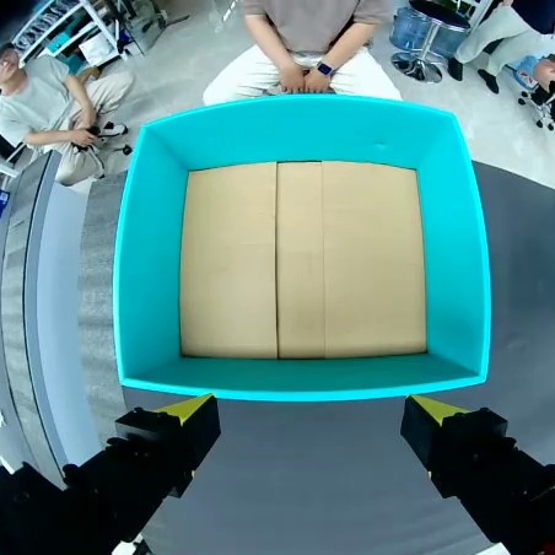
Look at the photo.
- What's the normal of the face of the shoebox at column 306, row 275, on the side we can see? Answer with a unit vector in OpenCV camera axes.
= [-0.12, -0.09, -0.99]
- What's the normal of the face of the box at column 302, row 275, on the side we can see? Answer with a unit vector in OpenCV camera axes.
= [-0.12, -0.09, -0.99]
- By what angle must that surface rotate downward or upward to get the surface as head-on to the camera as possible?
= turn it 6 degrees downward
